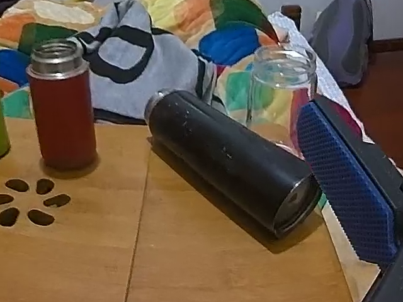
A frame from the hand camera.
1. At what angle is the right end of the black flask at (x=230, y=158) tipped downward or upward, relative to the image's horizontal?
36 degrees downward.
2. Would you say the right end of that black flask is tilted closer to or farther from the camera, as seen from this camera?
Closer to the camera.
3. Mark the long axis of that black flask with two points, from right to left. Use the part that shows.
(x=310, y=215) and (x=151, y=98)
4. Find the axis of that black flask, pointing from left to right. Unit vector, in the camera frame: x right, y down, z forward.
[0.59, 0.49, -0.64]
